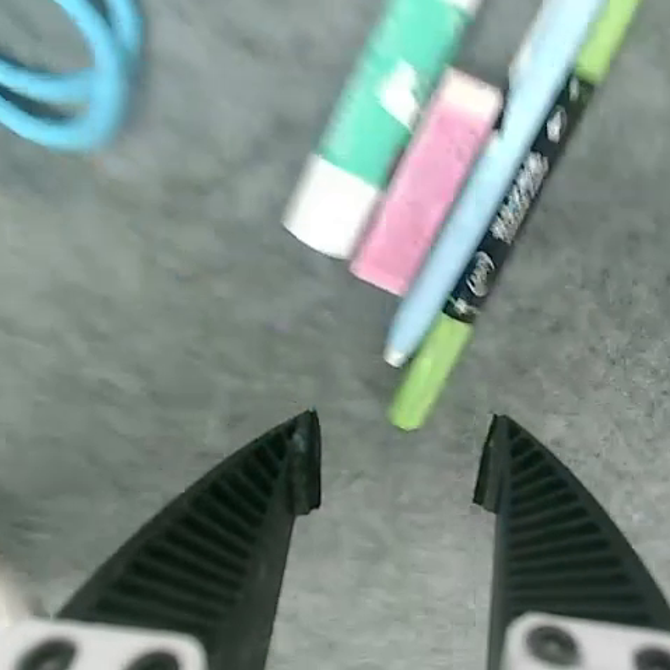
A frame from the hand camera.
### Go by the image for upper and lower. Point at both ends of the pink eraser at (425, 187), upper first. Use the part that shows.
(479, 79) and (375, 285)

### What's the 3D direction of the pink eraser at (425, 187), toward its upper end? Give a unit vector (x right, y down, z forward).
[0.42, -0.85, -0.32]

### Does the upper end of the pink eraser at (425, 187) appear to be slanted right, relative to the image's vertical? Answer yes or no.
yes

